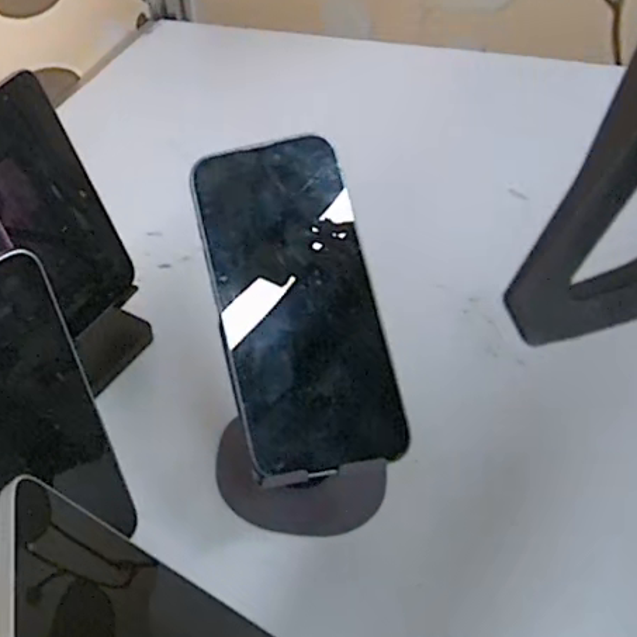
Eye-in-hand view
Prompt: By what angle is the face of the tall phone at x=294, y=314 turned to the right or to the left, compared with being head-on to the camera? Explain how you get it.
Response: Normal (right, down, forward): [0.18, -0.07, -0.98]
Result: 9 degrees right

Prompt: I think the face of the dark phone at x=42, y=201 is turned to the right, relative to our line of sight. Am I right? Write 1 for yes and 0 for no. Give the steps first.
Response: Normal (right, down, forward): [0.77, 0.01, -0.64]
Result: 1

